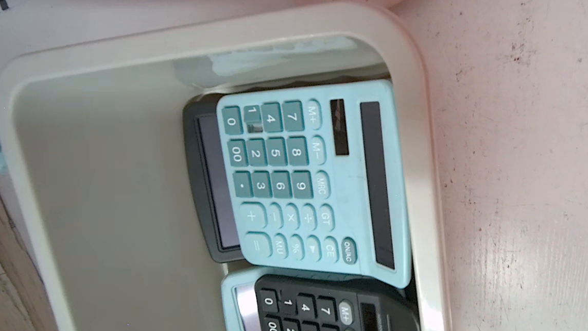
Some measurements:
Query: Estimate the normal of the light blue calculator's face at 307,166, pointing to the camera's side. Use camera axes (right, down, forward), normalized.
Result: (-0.57, 0.25, -0.78)
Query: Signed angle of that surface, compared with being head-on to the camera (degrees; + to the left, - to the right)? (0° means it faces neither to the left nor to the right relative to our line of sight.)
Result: 34
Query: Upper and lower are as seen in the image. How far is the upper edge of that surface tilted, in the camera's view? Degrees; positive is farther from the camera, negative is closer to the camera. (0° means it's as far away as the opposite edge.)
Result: -18
